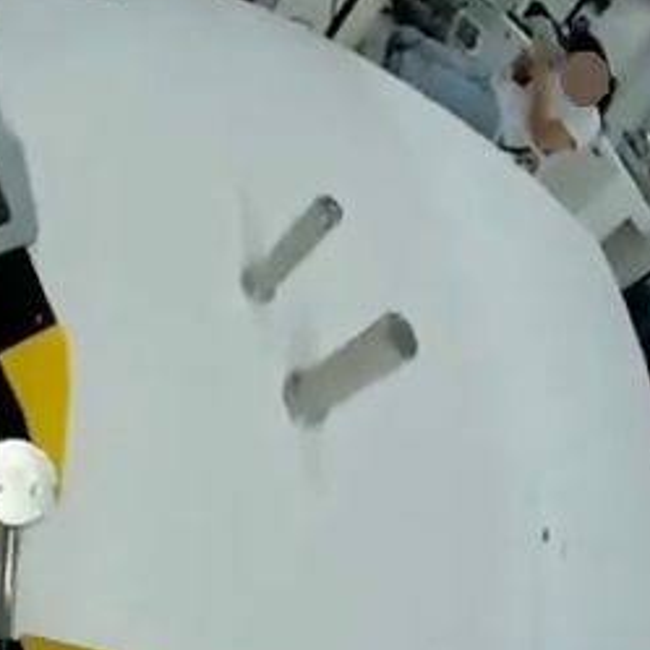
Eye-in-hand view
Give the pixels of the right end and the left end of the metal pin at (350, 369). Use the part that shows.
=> (411, 327) and (288, 409)
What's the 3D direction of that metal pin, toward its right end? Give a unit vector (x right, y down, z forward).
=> [0.63, -0.48, -0.62]
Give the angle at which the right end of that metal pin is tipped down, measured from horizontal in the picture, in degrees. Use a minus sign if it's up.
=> -34
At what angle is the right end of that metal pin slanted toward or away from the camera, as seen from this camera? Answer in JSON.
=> {"direction": "toward", "degrees": 39}
